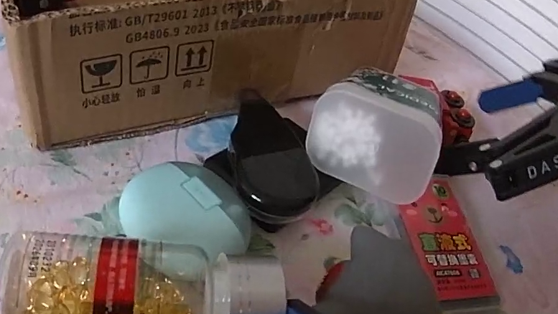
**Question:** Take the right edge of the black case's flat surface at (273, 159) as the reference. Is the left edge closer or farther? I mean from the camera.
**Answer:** closer

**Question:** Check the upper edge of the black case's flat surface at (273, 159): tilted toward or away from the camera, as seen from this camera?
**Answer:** away

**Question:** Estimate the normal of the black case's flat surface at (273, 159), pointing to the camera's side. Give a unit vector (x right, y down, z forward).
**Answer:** x=0.22, y=-0.73, z=-0.65

